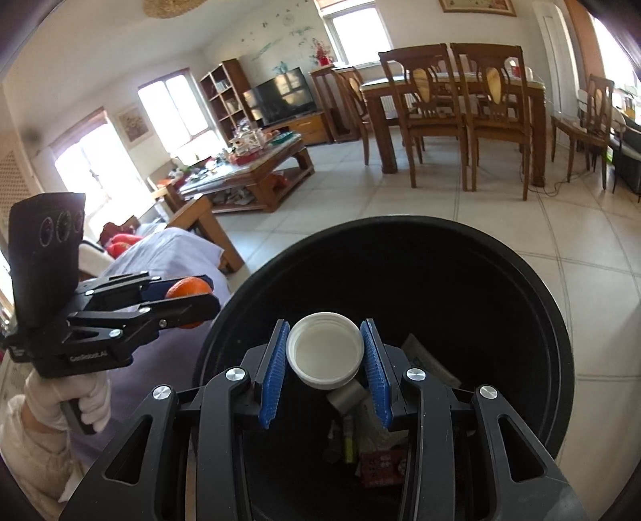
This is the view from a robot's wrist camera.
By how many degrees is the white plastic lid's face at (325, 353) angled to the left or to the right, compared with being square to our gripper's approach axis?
right by 4 degrees
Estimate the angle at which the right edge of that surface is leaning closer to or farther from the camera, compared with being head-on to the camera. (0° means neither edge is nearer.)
farther by 4 degrees
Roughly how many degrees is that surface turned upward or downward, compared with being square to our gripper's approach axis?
up by 41 degrees
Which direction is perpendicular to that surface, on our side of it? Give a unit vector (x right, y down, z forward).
x=0.05, y=-0.47, z=-0.88
